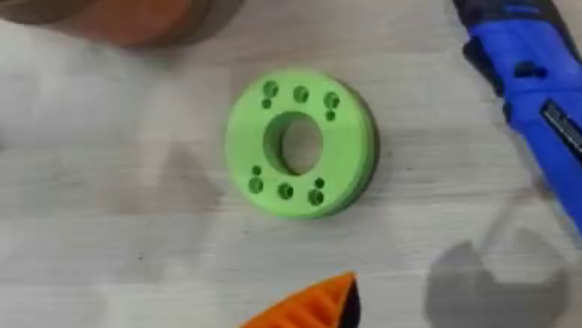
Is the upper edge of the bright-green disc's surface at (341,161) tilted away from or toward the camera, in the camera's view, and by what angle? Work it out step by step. Normal (right, down, forward): (-0.45, -0.09, -0.89)
Result: away by 6°
